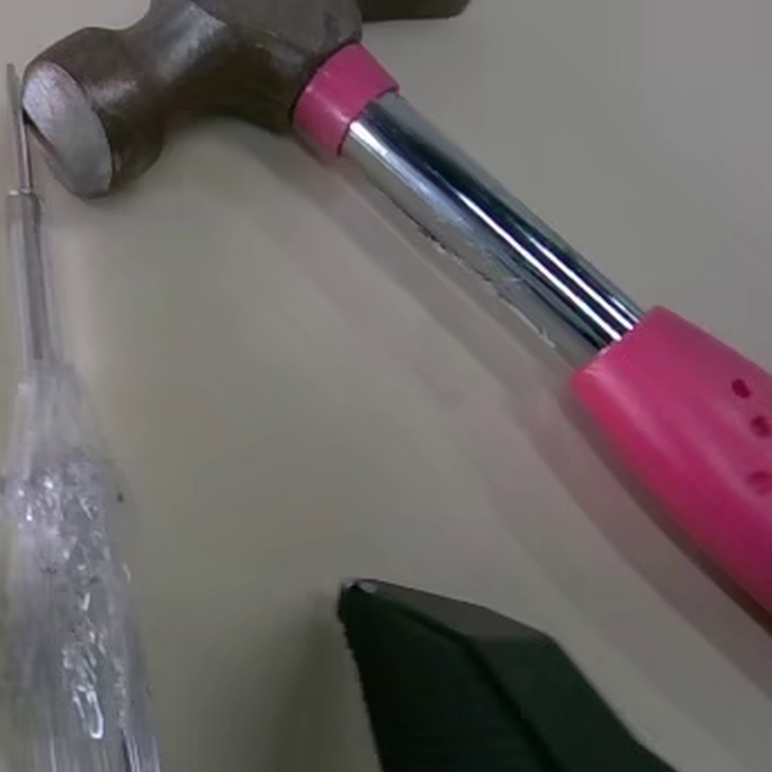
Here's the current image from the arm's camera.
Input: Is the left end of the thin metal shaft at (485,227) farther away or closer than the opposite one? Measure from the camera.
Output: Farther away.
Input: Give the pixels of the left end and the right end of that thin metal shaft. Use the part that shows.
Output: (359,117) and (616,342)
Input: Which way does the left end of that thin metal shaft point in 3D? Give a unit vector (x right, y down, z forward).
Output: x=-0.69, y=-0.71, z=0.14
